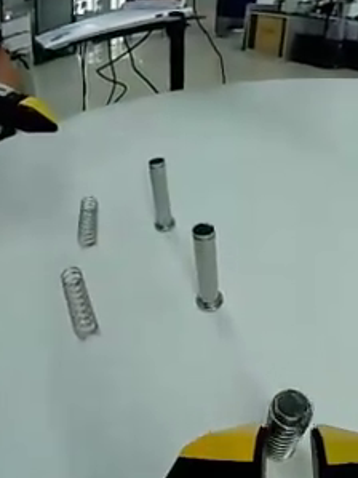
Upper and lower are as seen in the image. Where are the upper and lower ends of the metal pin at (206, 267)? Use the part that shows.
(203, 224) and (210, 311)
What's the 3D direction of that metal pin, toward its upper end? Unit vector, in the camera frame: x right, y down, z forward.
[-0.11, -0.80, -0.59]
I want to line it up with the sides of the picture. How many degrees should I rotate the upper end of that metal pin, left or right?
Turn it 5 deg right
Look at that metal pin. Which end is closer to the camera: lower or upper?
Upper
